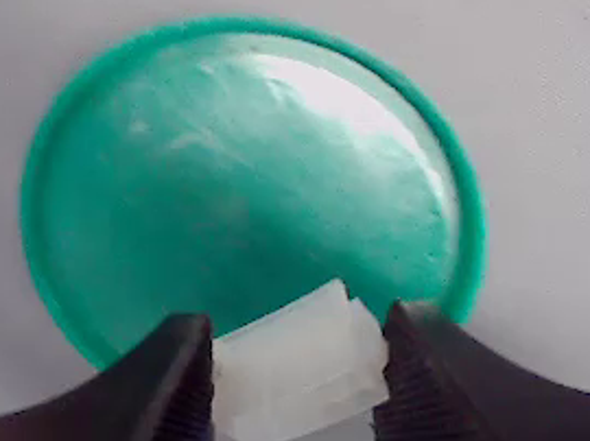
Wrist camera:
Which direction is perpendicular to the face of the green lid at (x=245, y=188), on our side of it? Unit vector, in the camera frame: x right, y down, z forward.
(-0.05, 0.27, -0.96)
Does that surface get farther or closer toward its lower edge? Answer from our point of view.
Farther.
